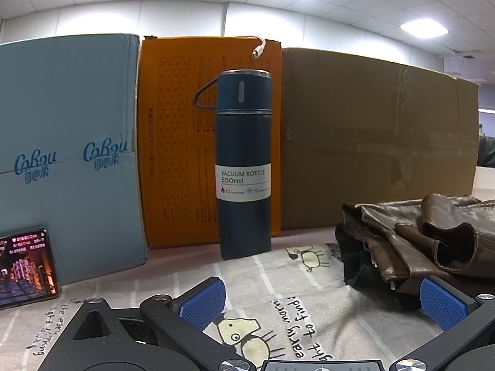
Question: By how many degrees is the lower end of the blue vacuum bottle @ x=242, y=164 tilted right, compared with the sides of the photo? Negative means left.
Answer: 1

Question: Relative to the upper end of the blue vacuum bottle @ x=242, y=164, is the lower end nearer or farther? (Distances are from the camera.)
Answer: farther

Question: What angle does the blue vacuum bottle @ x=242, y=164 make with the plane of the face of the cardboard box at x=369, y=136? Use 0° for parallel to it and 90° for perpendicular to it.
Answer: 3°

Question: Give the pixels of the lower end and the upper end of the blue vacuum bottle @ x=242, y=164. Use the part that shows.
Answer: x=247, y=259 and x=243, y=69

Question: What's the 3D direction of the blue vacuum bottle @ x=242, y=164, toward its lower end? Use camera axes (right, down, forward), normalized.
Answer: (0.04, 0.97, 0.22)

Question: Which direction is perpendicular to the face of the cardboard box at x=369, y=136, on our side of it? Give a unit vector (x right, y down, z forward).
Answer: (0.15, 0.16, -0.98)

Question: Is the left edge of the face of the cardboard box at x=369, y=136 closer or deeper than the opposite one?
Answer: closer

